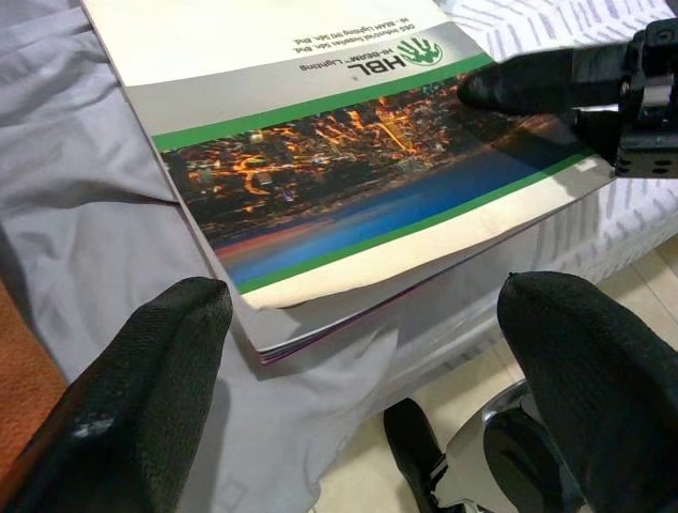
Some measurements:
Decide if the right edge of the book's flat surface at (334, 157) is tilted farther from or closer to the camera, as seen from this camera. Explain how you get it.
Normal (right, down, forward): (0.18, -0.54, -0.82)
Result: farther from the camera
